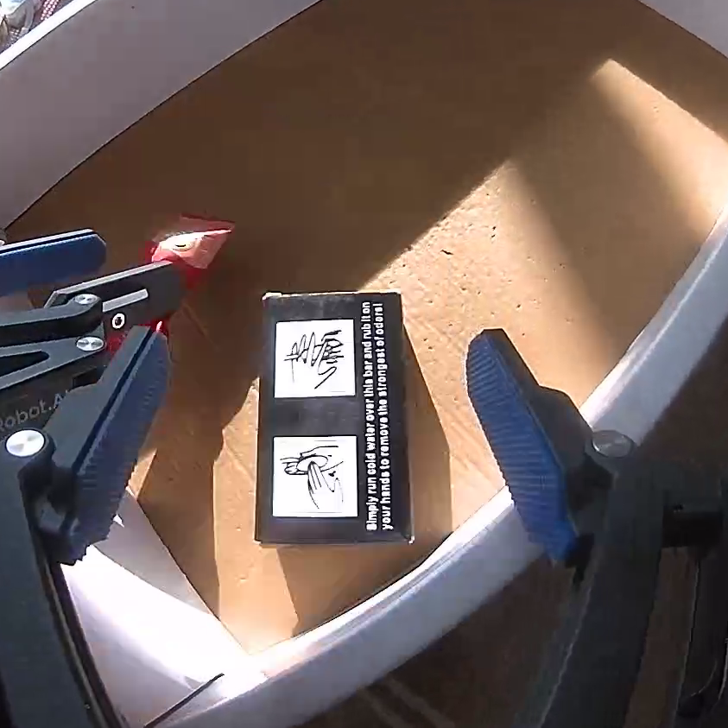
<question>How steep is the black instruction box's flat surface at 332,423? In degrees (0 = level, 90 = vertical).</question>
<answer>1 degree</answer>
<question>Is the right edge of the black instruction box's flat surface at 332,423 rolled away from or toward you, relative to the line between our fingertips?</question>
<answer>toward</answer>
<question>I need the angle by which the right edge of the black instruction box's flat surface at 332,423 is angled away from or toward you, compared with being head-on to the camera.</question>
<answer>7 degrees toward</answer>
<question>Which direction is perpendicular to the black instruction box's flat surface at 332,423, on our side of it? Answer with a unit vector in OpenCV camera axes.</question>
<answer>[-0.06, -0.21, -0.97]</answer>
